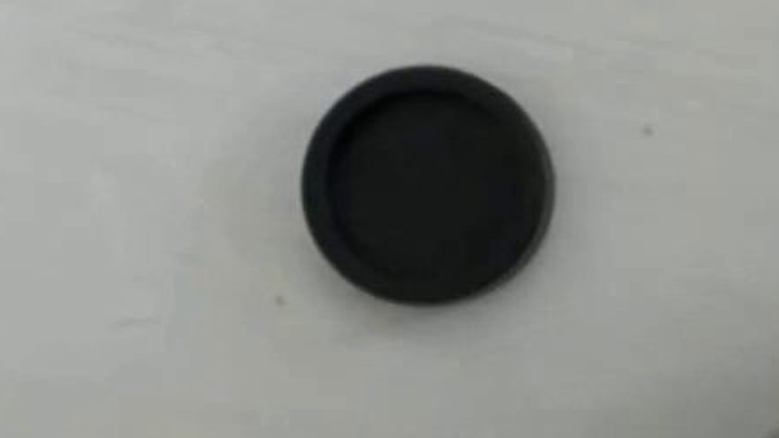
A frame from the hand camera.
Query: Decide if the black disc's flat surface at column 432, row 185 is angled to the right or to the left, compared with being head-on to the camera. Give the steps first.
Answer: Normal (right, down, forward): [-0.24, -0.06, -0.97]
Result: Left
